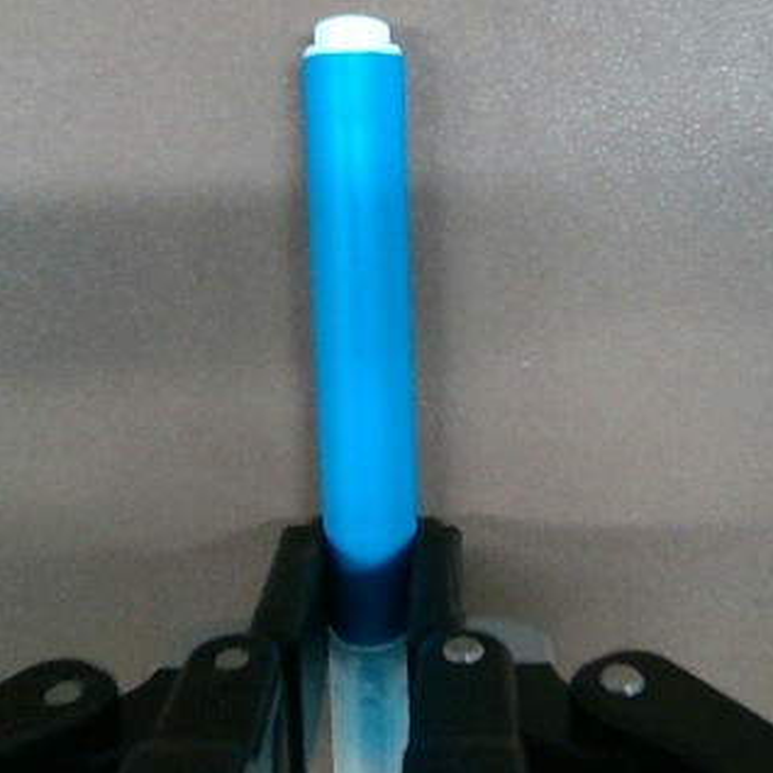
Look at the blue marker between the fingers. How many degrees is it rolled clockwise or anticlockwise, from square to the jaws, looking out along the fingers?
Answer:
2 degrees anticlockwise
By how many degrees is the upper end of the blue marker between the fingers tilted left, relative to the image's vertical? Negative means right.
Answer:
3
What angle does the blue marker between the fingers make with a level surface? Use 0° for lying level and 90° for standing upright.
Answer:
2 degrees
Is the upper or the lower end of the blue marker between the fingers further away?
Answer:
lower
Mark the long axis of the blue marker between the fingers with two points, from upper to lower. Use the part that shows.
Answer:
347,15 and 378,645
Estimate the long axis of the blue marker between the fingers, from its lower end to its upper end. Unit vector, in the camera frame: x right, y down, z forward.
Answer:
[-0.05, -0.96, -0.26]
